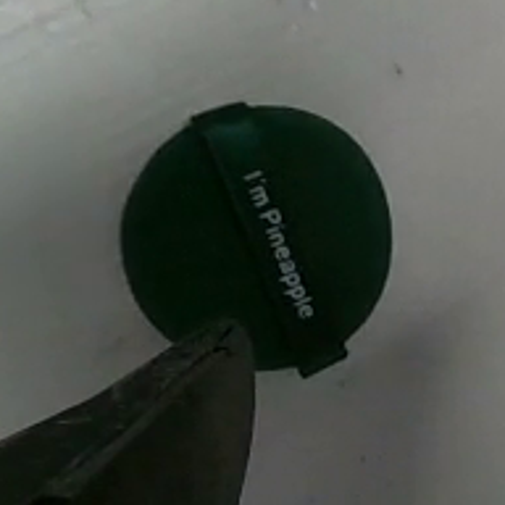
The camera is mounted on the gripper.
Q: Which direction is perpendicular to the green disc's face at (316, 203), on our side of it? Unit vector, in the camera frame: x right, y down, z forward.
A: [0.29, 0.14, -0.95]
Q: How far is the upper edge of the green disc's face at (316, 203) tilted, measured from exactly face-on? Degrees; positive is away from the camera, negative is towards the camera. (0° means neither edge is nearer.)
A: -6
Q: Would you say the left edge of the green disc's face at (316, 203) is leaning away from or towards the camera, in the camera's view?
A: towards
